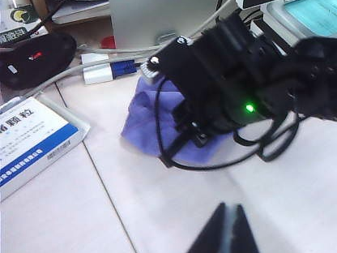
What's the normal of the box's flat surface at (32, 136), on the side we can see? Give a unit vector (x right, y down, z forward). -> x=-0.03, y=-0.62, z=-0.78
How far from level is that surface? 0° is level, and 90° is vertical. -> 1°.
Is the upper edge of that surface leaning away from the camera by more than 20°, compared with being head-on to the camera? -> Yep.
